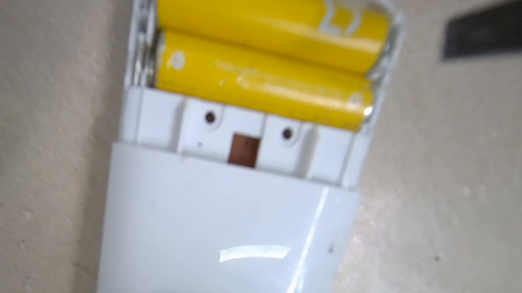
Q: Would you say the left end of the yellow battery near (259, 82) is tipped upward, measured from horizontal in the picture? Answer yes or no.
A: yes
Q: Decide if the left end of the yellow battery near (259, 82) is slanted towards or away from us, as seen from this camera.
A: towards us
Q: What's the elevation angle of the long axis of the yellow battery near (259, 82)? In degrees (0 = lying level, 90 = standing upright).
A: 1°
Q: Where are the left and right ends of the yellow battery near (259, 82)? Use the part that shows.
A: (155, 57) and (371, 109)
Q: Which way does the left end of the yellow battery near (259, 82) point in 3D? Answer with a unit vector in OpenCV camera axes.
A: x=-0.94, y=-0.23, z=-0.26
